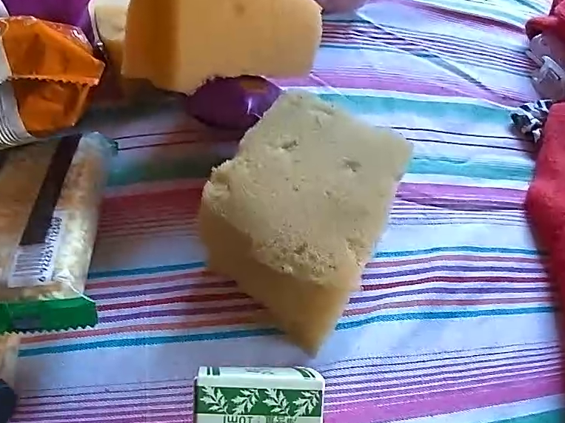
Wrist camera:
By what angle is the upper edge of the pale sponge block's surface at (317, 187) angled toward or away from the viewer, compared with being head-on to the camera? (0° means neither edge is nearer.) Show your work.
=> Normal (right, down, forward): x=0.14, y=-0.58, z=-0.80
Result: 40 deg away from the viewer
